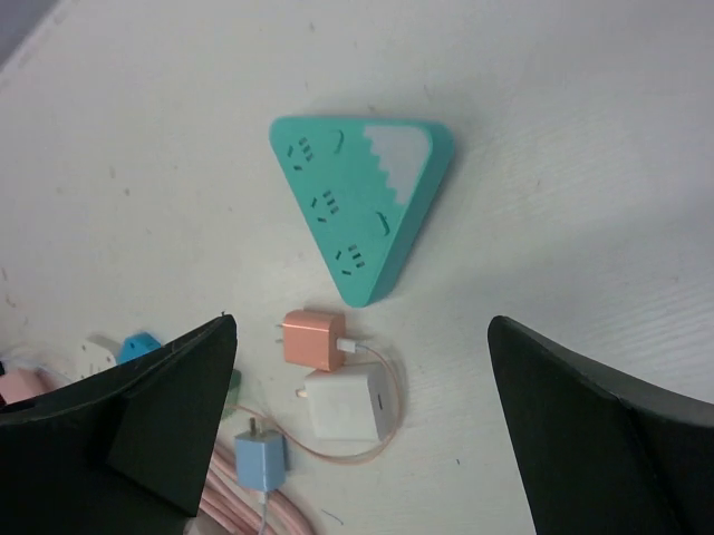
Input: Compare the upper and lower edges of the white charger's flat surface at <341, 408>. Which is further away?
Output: Lower
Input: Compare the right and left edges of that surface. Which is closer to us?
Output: Right
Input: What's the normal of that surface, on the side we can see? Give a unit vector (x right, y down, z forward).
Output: (-0.43, 0.11, -0.90)
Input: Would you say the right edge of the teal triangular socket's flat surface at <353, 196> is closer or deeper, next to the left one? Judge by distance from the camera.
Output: Closer
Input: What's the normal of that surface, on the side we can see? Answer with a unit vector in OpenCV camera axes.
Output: (-0.56, 0.20, -0.80)
